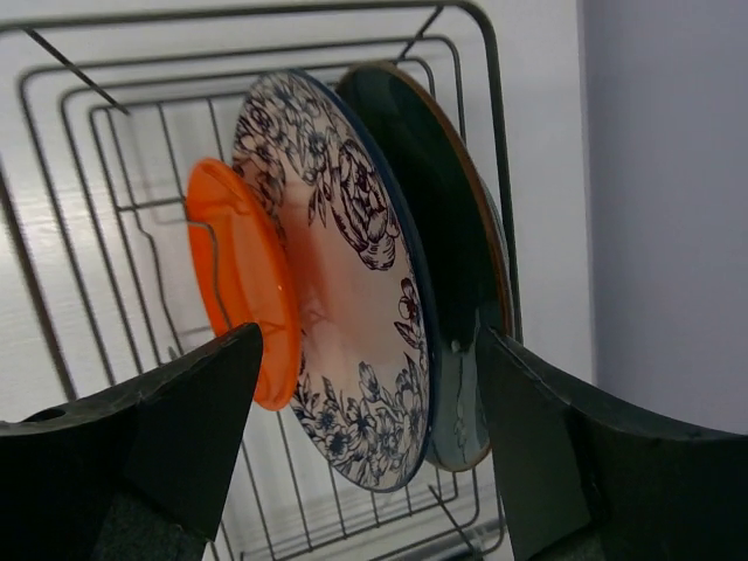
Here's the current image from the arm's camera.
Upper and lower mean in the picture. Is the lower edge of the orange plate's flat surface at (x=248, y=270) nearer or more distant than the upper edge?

more distant

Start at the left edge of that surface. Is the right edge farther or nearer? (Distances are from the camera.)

nearer

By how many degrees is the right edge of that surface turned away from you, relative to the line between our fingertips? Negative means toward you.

-50

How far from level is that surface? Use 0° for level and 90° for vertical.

69 degrees

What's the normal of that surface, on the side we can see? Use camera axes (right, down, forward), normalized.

[-0.78, 0.24, -0.58]

